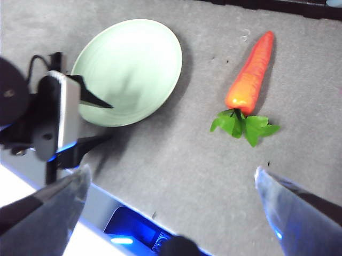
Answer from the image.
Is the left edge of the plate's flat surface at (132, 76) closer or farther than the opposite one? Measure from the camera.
farther
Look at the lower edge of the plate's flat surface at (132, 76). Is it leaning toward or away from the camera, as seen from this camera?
toward the camera
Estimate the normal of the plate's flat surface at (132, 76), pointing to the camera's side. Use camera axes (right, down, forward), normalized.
(-0.30, -0.33, -0.90)
